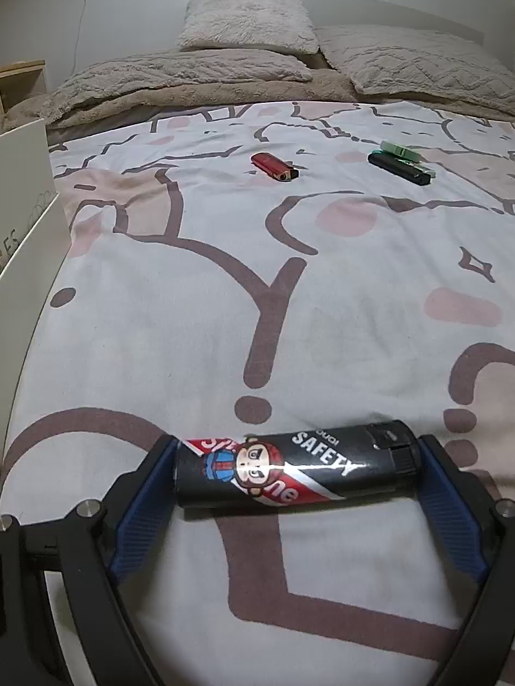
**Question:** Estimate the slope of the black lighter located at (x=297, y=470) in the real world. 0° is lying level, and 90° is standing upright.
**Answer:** 1°

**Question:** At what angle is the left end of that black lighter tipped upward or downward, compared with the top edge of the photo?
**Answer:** 5° downward

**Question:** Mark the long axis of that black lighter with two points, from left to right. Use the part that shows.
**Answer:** (x=174, y=475) and (x=419, y=454)

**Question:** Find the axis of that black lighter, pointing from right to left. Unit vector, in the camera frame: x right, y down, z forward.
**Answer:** (-1.00, 0.07, 0.06)

